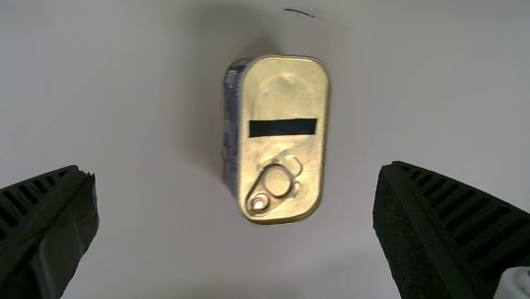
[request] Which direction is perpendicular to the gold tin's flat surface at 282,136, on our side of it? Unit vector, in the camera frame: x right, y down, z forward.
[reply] [0.35, 0.23, -0.91]
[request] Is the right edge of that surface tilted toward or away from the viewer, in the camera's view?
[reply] away
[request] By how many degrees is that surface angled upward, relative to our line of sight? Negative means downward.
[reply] -12
